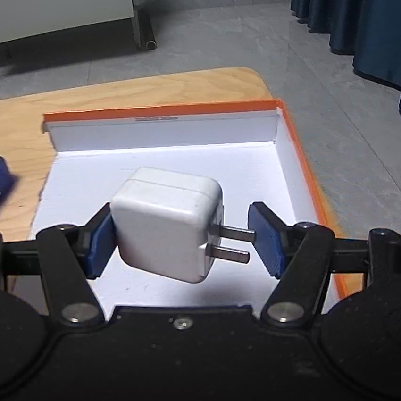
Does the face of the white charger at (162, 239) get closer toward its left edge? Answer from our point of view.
nope
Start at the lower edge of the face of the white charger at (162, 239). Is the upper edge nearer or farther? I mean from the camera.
nearer
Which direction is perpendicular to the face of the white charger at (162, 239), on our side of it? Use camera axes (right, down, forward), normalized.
[-0.27, 0.57, -0.78]
